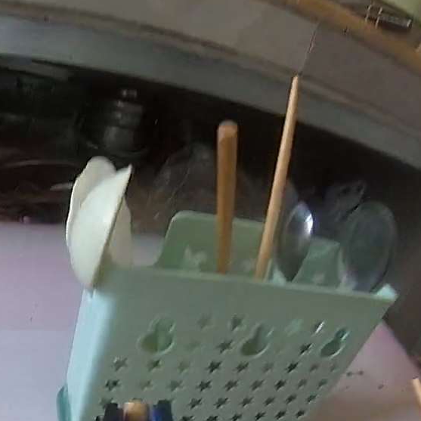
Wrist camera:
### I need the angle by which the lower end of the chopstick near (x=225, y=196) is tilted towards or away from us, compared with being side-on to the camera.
51° away from us.

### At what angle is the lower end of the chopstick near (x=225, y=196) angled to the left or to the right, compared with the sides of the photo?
2° to the left.

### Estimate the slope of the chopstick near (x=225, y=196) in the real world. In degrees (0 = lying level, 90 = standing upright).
57°.

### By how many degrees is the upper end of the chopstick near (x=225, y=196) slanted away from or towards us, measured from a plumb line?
31° towards us.

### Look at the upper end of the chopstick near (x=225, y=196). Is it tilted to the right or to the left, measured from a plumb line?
To the left.

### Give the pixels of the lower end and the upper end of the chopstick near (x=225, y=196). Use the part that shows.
(x=222, y=272) and (x=227, y=120)

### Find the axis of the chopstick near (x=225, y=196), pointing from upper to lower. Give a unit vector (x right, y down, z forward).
[0.00, 0.63, 0.77]

